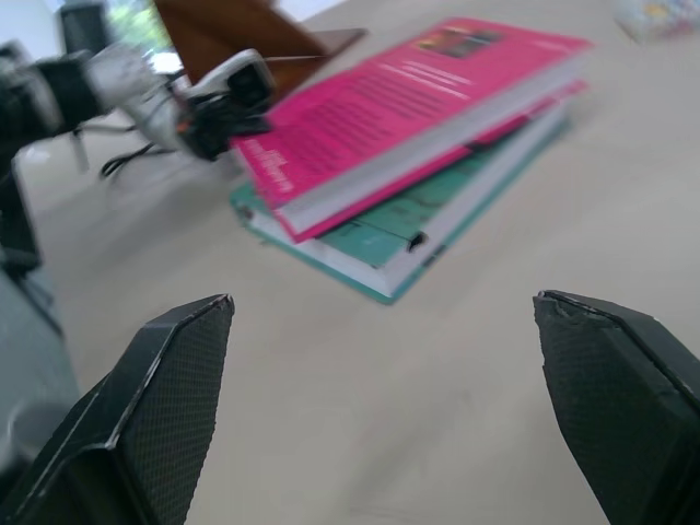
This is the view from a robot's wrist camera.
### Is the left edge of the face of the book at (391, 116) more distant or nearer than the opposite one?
More distant

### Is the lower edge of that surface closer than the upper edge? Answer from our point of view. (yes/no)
Yes

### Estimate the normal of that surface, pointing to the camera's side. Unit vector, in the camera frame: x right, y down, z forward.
x=-0.28, y=-0.68, z=-0.67

